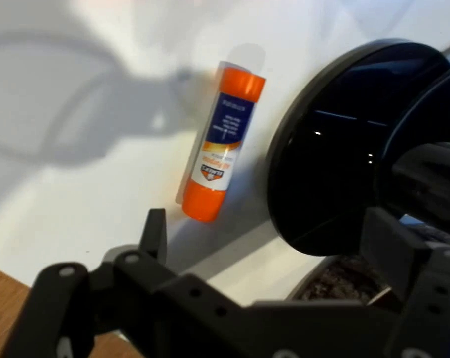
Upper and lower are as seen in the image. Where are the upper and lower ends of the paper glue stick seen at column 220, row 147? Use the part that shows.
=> column 244, row 70 and column 198, row 219
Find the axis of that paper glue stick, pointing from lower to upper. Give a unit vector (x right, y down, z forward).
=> x=0.30, y=-0.91, z=-0.29
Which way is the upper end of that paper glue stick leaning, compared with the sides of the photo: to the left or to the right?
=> right
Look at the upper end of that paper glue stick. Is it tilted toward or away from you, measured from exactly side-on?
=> toward
